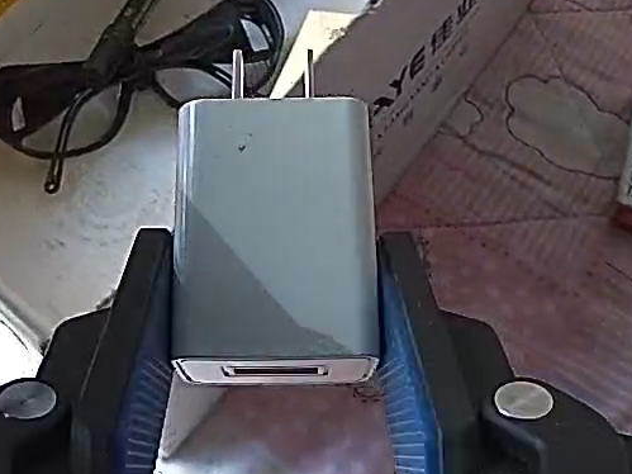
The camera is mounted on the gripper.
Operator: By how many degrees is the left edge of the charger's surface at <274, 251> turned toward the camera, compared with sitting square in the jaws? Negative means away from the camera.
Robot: -2
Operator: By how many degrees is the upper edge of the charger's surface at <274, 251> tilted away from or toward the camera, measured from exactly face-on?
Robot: Away from the camera by 13 deg.
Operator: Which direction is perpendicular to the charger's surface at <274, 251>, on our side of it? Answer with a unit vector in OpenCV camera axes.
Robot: (0.01, -0.24, -0.97)
